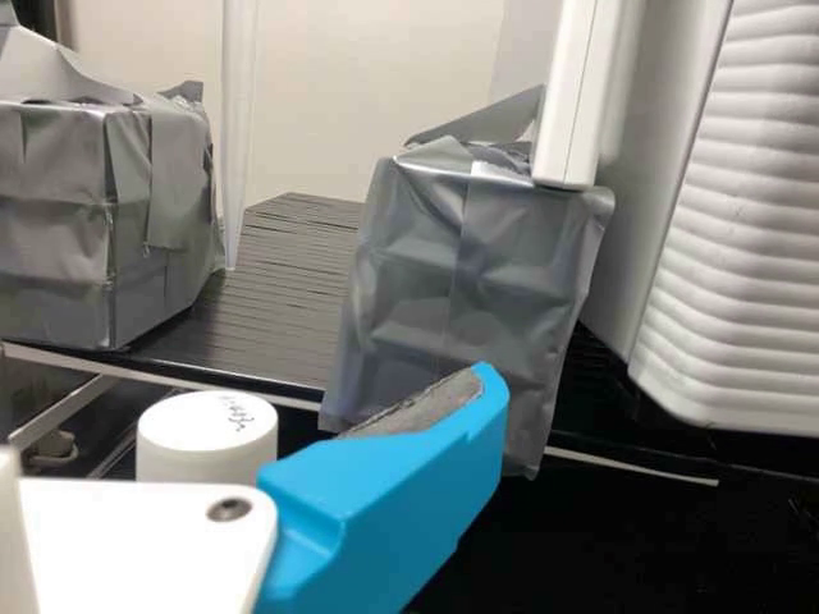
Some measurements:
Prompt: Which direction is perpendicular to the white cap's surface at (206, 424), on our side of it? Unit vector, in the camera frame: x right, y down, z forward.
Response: x=0.09, y=-0.91, z=-0.39

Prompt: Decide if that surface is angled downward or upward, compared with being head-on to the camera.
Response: upward

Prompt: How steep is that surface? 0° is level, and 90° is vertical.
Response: 86°

